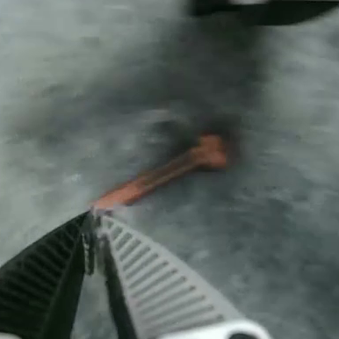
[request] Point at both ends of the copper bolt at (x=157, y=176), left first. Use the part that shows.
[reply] (x=92, y=208) and (x=225, y=144)
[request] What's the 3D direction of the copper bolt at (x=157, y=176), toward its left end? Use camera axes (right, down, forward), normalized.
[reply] (-0.87, 0.43, 0.22)
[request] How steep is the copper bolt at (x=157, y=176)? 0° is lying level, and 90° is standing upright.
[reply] 3°
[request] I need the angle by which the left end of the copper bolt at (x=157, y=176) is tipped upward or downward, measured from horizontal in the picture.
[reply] down by 26°
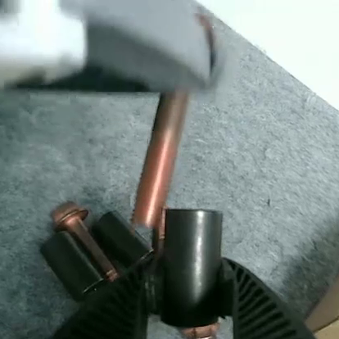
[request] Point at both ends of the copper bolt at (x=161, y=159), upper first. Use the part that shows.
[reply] (x=178, y=90) and (x=145, y=226)
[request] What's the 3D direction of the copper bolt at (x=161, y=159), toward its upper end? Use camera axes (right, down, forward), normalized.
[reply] (0.23, -0.94, 0.25)
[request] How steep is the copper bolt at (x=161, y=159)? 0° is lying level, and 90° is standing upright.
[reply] 30°
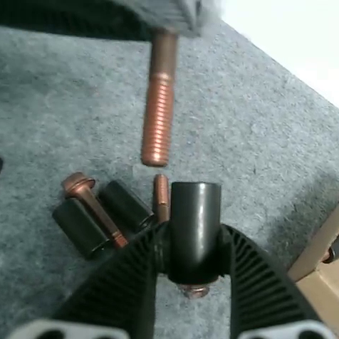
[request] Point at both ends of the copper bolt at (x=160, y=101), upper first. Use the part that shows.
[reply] (x=166, y=30) and (x=154, y=166)
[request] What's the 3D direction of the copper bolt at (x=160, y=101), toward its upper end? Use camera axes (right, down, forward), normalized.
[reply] (0.09, -0.99, 0.07)
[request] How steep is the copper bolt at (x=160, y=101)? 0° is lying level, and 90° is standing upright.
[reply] 35°
